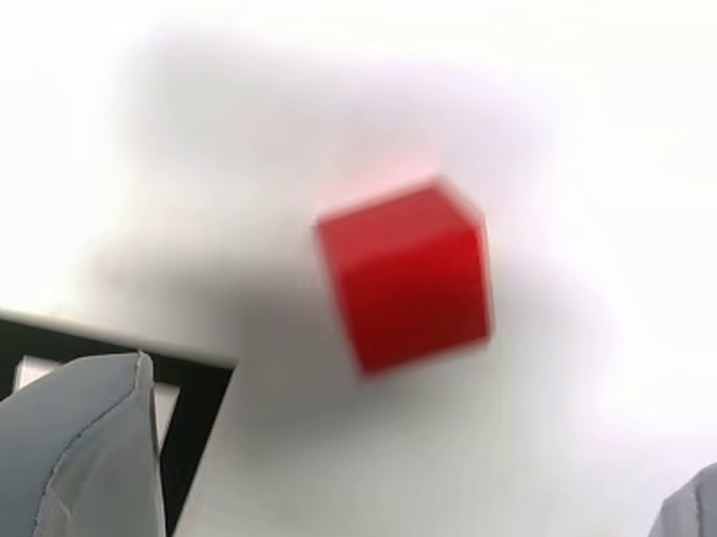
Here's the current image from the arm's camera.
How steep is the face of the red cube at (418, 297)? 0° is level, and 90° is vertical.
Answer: 11°.
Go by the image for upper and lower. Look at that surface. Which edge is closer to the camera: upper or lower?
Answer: The upper edge.
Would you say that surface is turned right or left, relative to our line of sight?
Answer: Right.
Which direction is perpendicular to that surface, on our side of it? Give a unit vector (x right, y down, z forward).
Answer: x=0.23, y=0.23, z=-0.95
